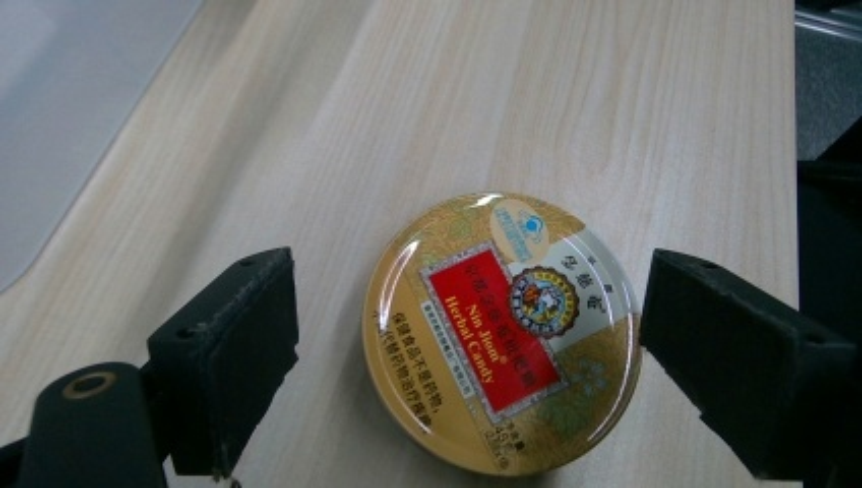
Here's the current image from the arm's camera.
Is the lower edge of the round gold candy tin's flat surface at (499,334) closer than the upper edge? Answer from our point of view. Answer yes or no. yes
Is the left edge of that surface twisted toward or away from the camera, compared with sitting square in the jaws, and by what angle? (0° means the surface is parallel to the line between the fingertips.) 3 deg toward
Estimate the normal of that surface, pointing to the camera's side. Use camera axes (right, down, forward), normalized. [0.04, -0.33, -0.94]
